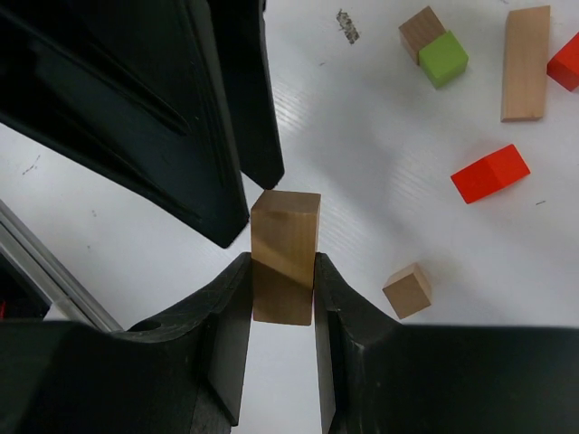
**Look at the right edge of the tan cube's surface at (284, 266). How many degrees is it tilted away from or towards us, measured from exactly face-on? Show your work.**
Normal (right, down, forward): (-0.09, 0.37, -0.92)
Result: Towards us by 7°

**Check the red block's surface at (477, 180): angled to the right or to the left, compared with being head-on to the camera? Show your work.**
Normal (right, down, forward): (-0.85, 0.37, -0.39)
Result: To the left

